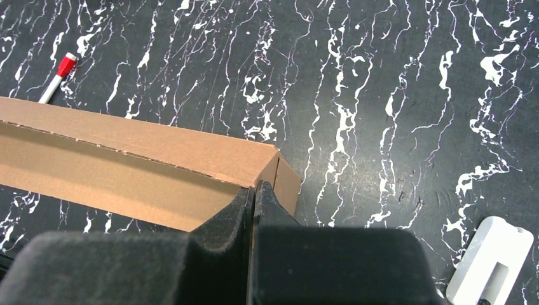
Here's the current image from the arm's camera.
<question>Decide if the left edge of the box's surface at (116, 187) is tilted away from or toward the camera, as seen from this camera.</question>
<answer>away</answer>
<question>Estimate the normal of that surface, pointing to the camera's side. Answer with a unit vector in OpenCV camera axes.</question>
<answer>(-0.16, -0.17, -0.97)</answer>
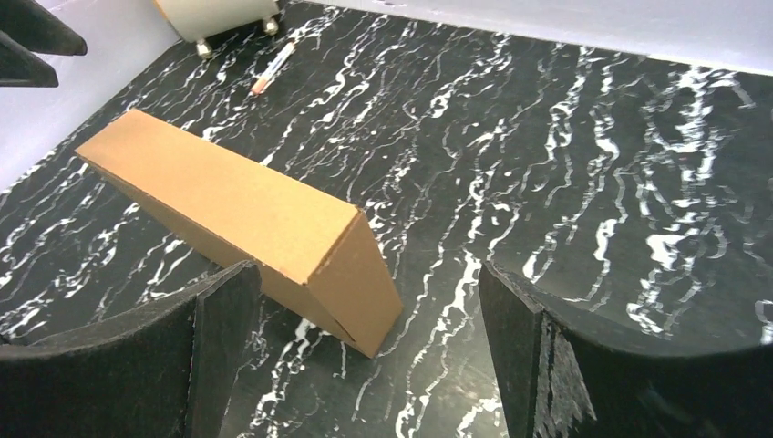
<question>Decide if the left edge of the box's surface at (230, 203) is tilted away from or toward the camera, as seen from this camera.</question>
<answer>away</answer>
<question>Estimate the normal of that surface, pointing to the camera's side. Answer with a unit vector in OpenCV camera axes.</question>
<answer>(-0.15, -0.56, -0.82)</answer>
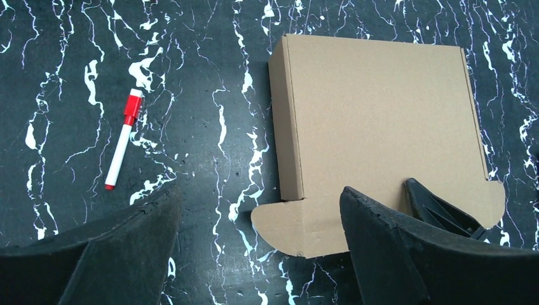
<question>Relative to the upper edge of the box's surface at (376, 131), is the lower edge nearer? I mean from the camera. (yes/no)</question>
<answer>yes</answer>
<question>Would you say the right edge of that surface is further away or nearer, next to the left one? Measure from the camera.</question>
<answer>further away</answer>
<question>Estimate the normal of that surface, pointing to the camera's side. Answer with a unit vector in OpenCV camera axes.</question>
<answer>(0.26, -0.16, -0.95)</answer>
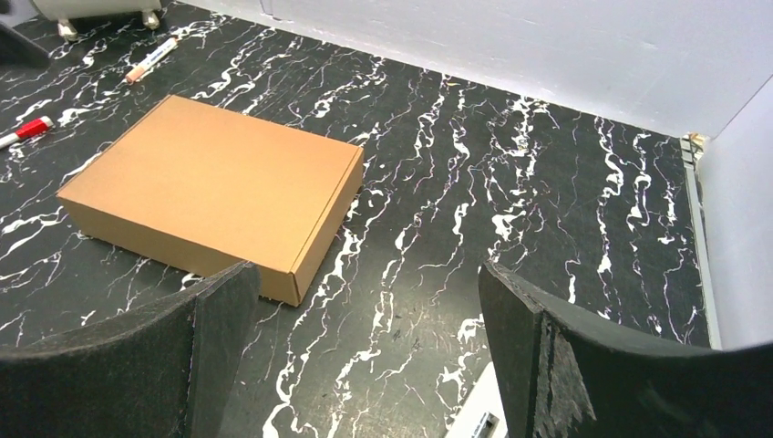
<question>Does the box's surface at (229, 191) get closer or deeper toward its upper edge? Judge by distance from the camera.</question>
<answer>deeper</answer>
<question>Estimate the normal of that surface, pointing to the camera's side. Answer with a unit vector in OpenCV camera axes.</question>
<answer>(0.08, -0.61, -0.79)</answer>
